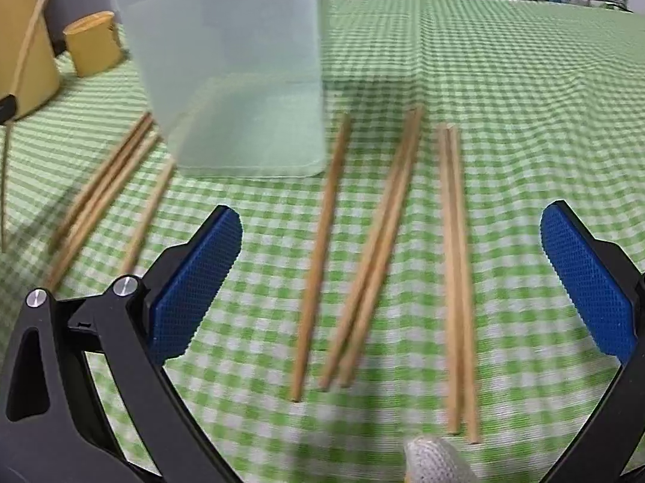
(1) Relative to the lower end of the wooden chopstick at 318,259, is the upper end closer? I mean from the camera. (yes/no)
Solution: No
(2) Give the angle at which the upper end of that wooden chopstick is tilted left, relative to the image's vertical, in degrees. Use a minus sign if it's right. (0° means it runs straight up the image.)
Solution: -10
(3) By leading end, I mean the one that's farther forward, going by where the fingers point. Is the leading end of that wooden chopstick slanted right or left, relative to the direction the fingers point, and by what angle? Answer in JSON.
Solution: {"direction": "right", "degrees": 1}
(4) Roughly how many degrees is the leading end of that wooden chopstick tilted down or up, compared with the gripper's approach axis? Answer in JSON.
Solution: {"direction": "up", "degrees": 16}
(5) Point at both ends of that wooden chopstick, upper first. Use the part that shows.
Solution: 346,114 and 295,402
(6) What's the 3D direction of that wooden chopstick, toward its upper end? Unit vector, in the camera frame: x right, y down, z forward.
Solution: (0.15, -0.79, 0.59)
